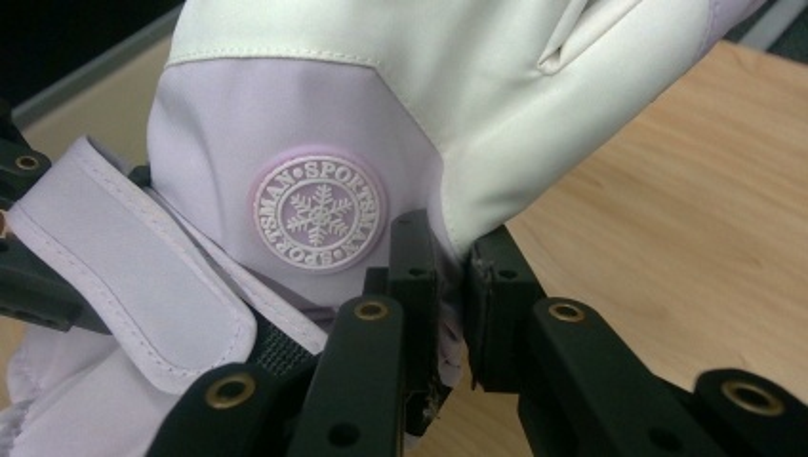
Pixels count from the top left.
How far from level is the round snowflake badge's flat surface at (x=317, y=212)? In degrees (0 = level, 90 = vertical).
61 deg
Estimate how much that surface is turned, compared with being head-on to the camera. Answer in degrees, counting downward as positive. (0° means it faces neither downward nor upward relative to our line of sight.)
24
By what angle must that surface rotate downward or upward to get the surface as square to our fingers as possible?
turn it upward by 10 deg
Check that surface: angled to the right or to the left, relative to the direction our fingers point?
to the right
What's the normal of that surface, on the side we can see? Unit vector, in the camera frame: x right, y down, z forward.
[0.19, 0.44, -0.88]
